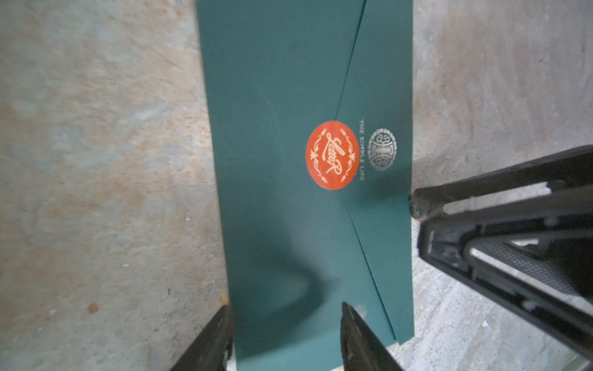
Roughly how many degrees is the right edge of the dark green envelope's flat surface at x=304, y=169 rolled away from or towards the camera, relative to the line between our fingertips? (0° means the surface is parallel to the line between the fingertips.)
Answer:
Away from the camera by 18°.
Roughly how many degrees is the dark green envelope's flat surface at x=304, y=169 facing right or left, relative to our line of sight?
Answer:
Right by 22°.
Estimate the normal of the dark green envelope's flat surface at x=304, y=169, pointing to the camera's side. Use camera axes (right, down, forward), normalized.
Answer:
(0.34, 0.07, -0.94)
